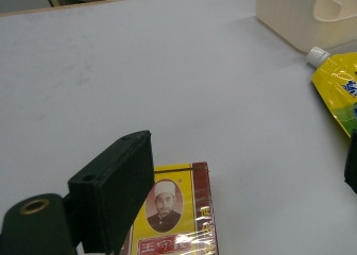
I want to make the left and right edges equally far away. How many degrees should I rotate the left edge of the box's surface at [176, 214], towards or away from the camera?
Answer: turn it 8 degrees towards the camera
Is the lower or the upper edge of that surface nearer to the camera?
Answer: lower
